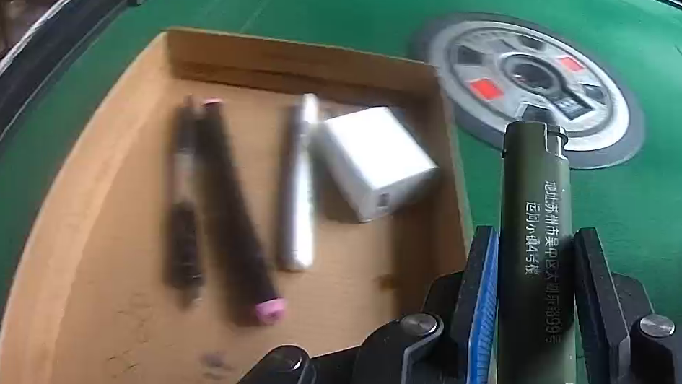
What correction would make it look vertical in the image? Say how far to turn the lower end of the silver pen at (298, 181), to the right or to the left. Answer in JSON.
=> {"turn": "right", "degrees": 2}
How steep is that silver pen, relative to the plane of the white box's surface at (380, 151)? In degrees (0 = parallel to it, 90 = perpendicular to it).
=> 0°.
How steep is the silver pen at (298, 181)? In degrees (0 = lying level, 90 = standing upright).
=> 1°.
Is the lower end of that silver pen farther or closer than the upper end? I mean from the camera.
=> Closer.
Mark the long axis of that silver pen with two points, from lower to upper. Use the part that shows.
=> (298, 270) and (305, 92)
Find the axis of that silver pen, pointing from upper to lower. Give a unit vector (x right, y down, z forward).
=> [0.03, 0.78, -0.63]
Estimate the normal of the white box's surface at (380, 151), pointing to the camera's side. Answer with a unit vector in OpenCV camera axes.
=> [0.06, -0.62, -0.78]
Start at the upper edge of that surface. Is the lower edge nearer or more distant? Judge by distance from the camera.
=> Nearer.
